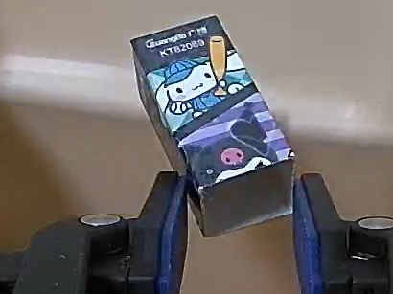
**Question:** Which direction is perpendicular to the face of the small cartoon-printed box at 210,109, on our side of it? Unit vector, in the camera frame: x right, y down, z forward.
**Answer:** [-0.07, -0.60, -0.80]

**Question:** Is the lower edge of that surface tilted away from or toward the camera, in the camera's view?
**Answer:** toward

